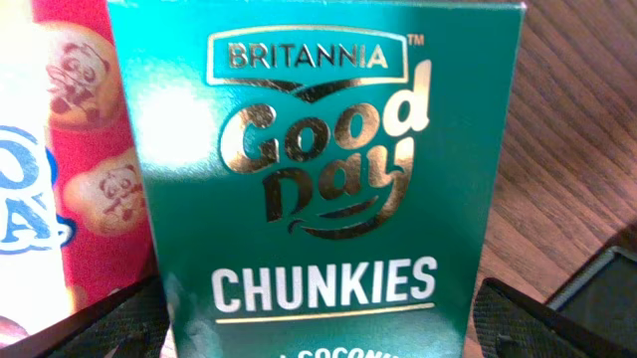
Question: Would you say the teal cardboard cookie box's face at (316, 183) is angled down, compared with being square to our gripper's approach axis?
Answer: No

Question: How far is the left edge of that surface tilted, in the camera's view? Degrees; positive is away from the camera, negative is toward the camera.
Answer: -5

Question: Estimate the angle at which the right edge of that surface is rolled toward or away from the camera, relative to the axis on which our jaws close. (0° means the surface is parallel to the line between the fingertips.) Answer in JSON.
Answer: {"direction": "away", "degrees": 6}

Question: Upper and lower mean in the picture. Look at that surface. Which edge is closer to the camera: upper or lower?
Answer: Upper

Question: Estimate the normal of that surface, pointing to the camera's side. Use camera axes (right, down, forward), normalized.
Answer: [0.09, 0.30, -0.95]

